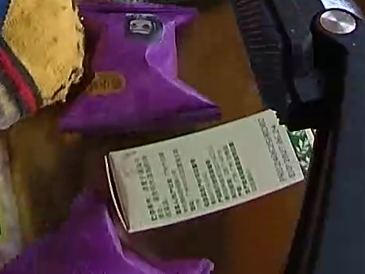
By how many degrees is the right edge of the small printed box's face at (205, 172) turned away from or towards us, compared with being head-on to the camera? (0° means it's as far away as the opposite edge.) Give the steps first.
Normal (right, down, forward): [0.10, -0.16, -0.98]
Result: 8° away

